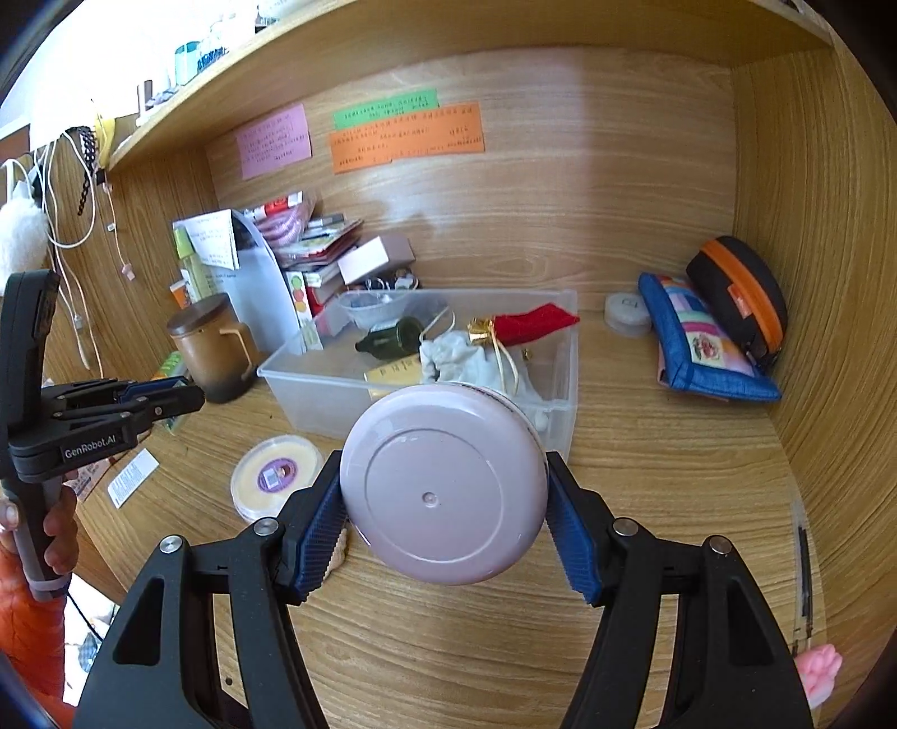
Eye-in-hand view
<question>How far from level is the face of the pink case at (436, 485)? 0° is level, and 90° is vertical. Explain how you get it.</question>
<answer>Normal (right, down, forward): [-0.27, -0.04, -0.96]
Up: [-0.12, -0.81, -0.57]
Result: 52°</answer>
